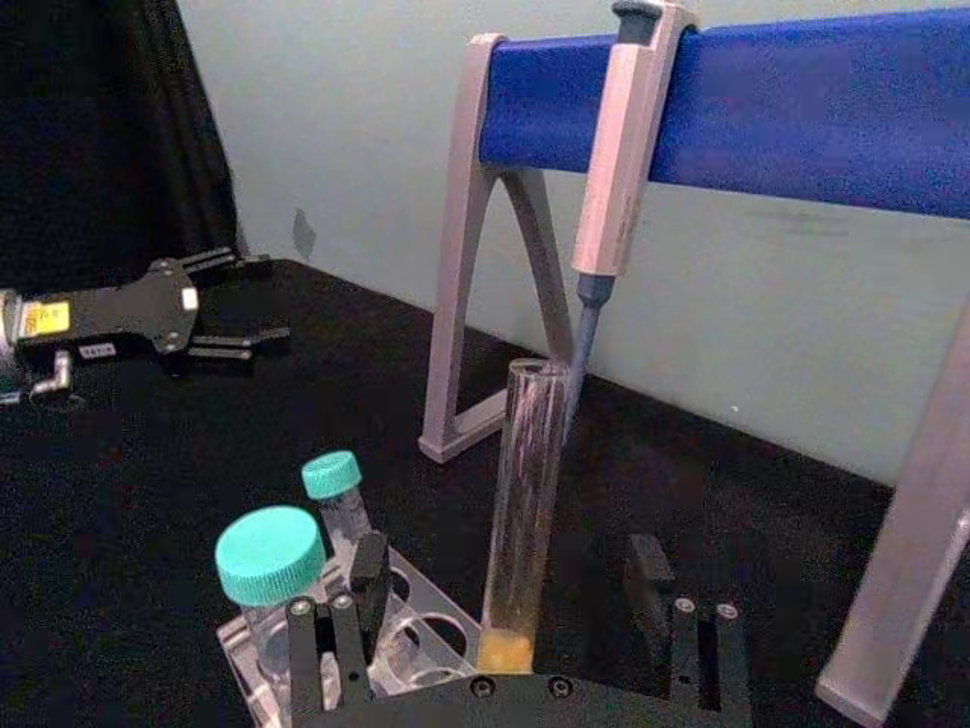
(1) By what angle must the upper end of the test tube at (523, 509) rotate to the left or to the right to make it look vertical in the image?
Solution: turn it 7° left
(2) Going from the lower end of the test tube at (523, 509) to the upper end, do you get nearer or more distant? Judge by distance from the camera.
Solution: nearer
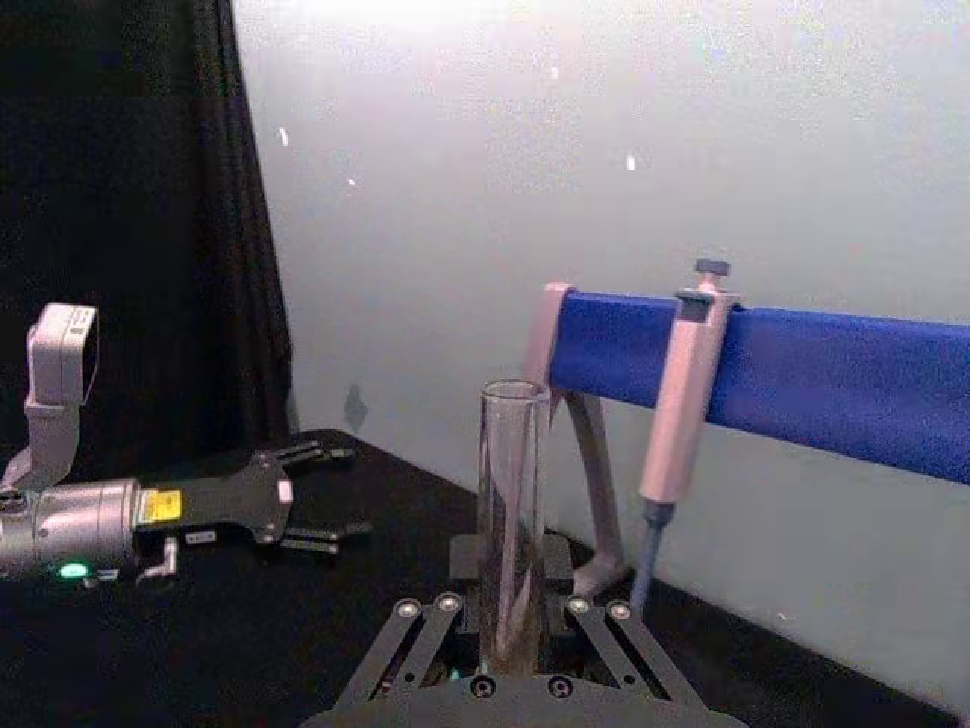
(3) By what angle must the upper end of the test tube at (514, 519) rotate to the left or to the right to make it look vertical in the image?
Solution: turn it 2° left
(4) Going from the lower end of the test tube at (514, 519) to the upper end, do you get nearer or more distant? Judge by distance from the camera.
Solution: nearer
